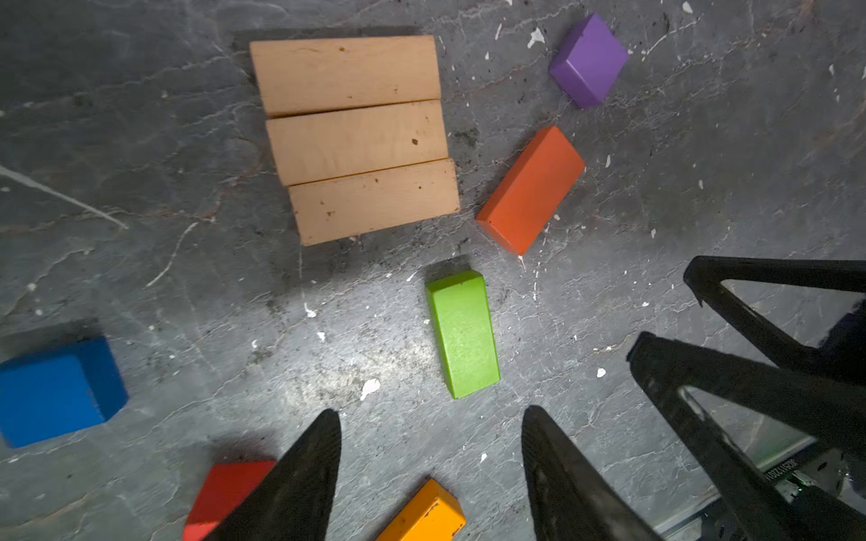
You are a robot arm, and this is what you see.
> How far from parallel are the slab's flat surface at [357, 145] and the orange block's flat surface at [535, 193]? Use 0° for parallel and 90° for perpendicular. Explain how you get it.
Normal (right, down, forward): (0.29, 0.21, -0.93)
Other normal: (0.29, 0.20, -0.94)
Result: 0°
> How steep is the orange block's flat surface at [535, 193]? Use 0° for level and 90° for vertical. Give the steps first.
Normal (right, down, forward): (0.29, 0.20, -0.94)
Up: (0.29, 0.20, -0.94)
Result: 0°
